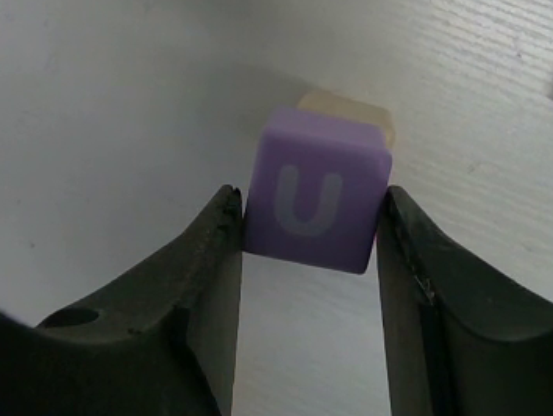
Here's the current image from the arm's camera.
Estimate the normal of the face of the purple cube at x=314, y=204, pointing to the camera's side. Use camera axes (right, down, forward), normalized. x=-0.08, y=0.37, z=-0.93
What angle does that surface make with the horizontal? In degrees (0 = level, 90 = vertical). 4 degrees
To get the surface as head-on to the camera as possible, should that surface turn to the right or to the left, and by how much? turn it 2 degrees right
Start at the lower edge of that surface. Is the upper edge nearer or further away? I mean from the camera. nearer
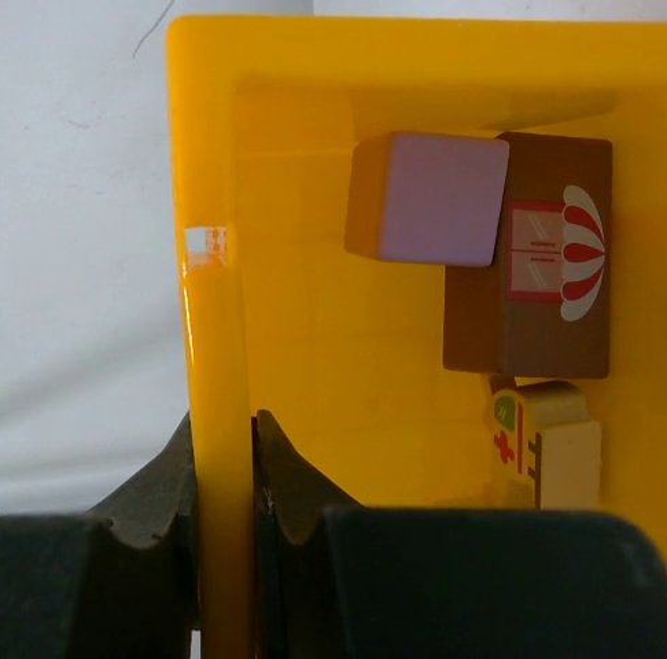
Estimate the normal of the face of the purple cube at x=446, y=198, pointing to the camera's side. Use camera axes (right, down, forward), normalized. x=0.27, y=0.27, z=-0.93
